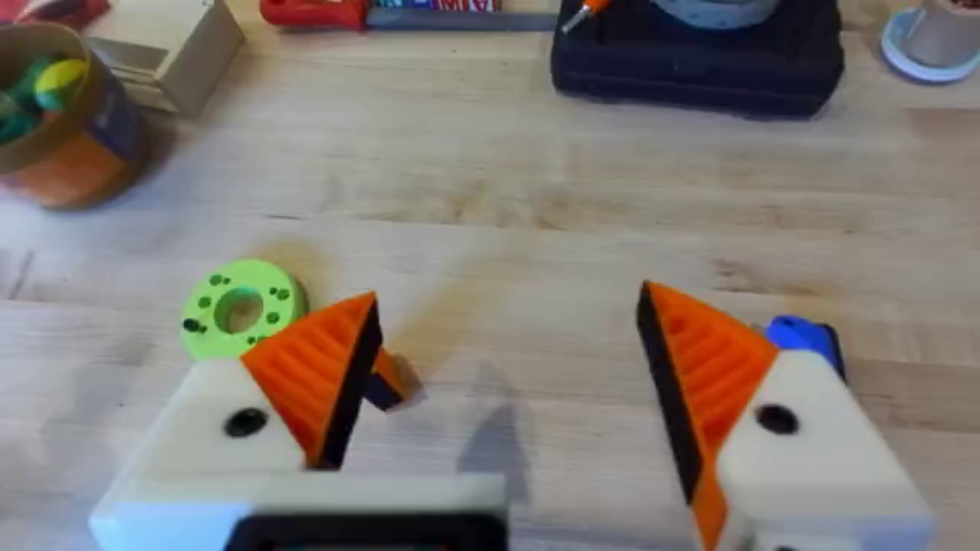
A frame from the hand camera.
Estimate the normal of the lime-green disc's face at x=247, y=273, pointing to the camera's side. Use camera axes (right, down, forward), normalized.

(-0.08, -0.40, -0.92)

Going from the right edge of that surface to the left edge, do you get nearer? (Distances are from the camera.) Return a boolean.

False

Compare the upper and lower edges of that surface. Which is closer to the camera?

Lower.

